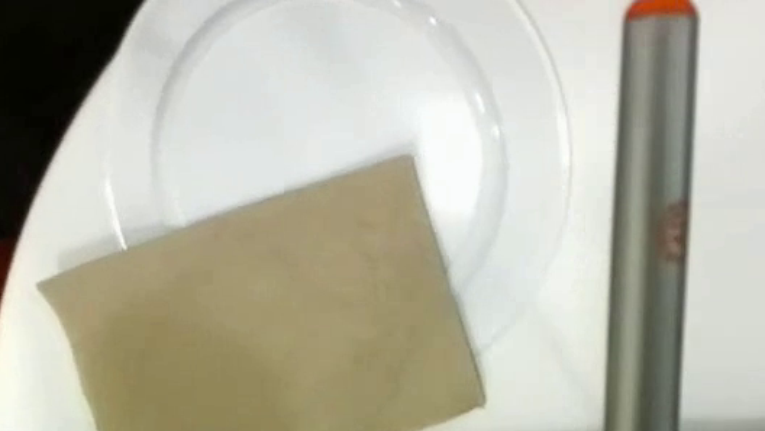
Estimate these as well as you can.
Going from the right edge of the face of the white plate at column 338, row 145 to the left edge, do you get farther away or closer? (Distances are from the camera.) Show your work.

Normal (right, down, forward): [-0.21, 0.03, -0.98]
Result: farther away

